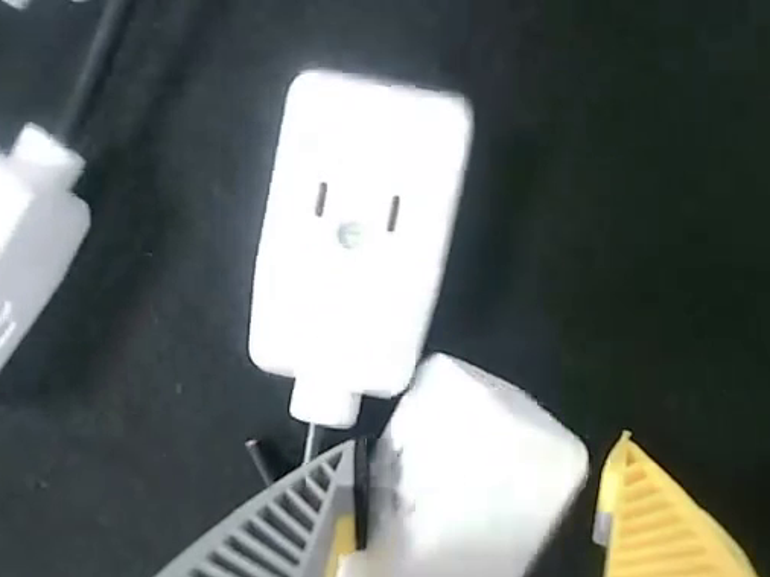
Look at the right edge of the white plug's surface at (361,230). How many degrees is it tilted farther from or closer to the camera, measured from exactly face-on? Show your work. Normal (right, down, forward): x=-0.06, y=0.05, z=-1.00
Result: closer by 5 degrees
